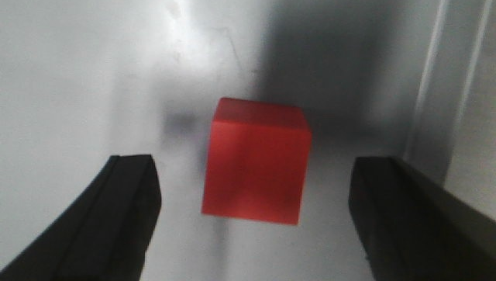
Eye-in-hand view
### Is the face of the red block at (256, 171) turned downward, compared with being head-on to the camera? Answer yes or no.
Yes

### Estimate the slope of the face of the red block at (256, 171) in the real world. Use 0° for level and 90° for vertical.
0°

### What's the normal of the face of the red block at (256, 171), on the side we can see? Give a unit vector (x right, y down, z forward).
(-0.05, 0.32, -0.95)

